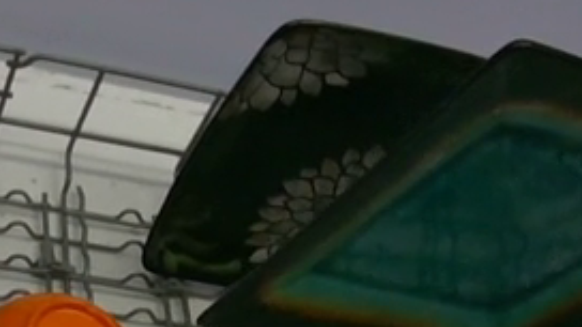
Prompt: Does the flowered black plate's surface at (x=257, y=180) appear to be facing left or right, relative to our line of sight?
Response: Right

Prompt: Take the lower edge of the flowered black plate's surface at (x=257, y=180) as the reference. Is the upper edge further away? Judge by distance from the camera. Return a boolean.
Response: False

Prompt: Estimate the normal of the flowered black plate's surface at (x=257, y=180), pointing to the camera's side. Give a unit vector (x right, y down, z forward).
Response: (0.35, 0.64, -0.68)

